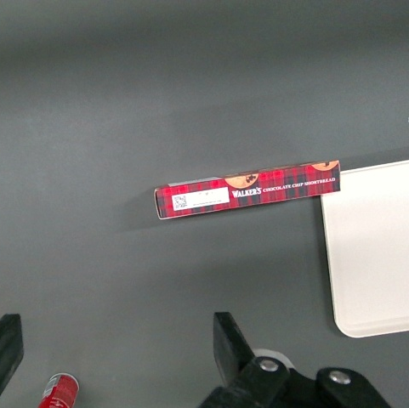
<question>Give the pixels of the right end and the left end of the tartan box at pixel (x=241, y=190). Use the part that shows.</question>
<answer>(x=340, y=172) and (x=156, y=206)</answer>
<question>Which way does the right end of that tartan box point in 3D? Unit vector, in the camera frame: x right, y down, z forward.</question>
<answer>x=0.97, y=-0.18, z=0.15</answer>
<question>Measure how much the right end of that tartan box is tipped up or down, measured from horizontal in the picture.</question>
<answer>Up by 10 deg</answer>
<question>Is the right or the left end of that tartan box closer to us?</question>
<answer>The left end</answer>
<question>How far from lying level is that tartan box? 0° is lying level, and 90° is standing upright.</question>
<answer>0 deg</answer>
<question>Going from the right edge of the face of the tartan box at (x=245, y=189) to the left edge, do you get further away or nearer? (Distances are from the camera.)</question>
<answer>Nearer</answer>
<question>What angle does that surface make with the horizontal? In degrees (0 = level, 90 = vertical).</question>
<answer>1 deg</answer>
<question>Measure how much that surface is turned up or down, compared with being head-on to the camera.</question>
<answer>Down by 5 deg</answer>
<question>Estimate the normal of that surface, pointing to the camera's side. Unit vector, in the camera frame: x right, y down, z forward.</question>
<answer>x=0.17, y=0.12, z=-0.98</answer>
